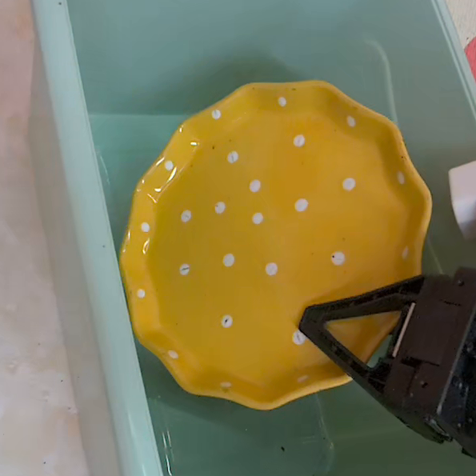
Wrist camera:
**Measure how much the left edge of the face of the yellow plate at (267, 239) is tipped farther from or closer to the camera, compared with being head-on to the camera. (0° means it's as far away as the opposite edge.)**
11 degrees farther

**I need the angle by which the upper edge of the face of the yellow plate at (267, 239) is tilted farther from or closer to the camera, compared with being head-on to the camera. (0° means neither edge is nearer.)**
12 degrees farther

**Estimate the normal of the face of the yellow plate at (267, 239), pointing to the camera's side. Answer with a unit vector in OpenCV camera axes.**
x=-0.23, y=-0.21, z=-0.95

